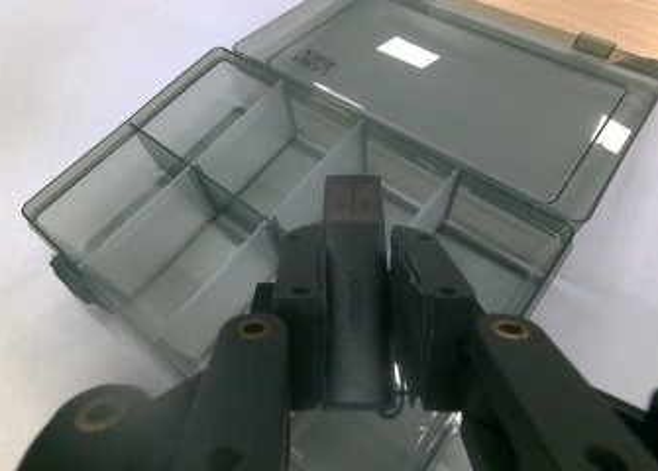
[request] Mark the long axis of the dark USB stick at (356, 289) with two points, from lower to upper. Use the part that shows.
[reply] (362, 409) and (351, 176)
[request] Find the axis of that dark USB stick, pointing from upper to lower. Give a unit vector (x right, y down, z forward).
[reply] (0.00, 0.81, -0.59)
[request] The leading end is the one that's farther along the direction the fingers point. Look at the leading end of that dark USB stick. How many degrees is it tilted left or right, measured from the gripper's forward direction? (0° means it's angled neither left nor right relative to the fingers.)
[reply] Right by 1 degree
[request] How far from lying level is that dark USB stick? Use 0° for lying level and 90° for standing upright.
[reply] 9 degrees
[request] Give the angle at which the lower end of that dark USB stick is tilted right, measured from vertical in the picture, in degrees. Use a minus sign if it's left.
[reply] 3
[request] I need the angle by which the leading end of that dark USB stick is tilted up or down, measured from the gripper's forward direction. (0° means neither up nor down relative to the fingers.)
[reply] Up by 36 degrees
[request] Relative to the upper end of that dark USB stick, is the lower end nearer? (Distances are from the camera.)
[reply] Yes
